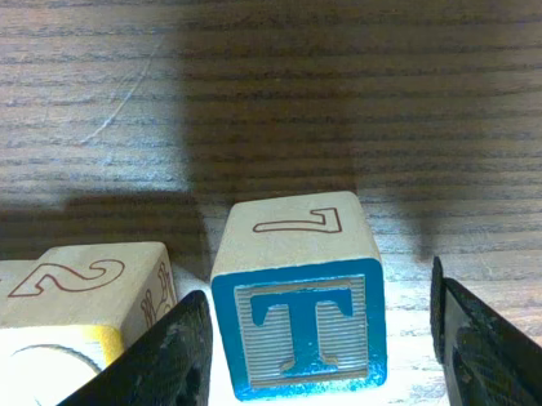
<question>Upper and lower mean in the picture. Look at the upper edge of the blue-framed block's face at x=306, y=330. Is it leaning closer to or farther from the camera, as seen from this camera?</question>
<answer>closer</answer>
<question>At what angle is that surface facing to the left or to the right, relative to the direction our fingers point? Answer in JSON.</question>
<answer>{"direction": "right", "degrees": 3}</answer>
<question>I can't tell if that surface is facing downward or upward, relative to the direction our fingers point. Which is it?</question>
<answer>up</answer>
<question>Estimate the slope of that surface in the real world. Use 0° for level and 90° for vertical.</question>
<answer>4 degrees</answer>
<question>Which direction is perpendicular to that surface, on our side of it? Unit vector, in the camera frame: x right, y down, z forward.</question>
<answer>(-0.06, 0.33, -0.94)</answer>
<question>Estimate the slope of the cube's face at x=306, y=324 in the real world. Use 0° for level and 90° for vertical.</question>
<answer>5 degrees</answer>
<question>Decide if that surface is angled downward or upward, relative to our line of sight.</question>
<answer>down</answer>
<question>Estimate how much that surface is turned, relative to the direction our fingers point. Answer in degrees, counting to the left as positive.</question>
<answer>-2</answer>
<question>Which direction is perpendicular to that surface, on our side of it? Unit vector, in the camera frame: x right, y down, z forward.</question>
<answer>(-0.06, 0.32, -0.94)</answer>
